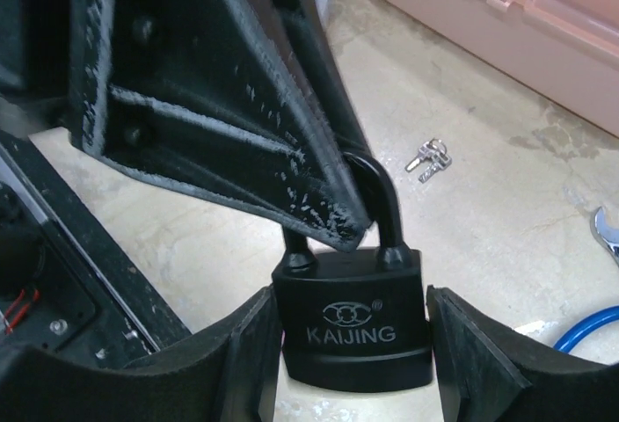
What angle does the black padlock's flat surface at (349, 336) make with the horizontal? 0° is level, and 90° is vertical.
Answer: 34 deg
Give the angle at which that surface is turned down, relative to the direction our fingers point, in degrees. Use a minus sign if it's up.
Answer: -31
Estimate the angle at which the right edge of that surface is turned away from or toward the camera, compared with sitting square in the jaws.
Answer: away by 1 deg
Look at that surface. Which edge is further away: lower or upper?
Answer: lower
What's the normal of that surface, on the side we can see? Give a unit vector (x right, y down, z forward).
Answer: x=-0.12, y=0.26, z=-0.96
